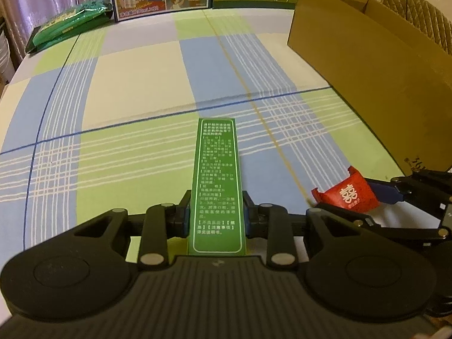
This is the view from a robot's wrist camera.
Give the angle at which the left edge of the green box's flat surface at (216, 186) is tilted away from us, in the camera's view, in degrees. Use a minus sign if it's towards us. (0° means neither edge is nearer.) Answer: -1
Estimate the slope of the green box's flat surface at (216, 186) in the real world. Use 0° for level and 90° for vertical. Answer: 10 deg
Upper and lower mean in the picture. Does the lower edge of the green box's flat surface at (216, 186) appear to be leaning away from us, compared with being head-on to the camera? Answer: no
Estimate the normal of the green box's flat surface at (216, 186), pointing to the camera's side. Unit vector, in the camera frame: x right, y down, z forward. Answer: (0.04, -0.62, -0.78)
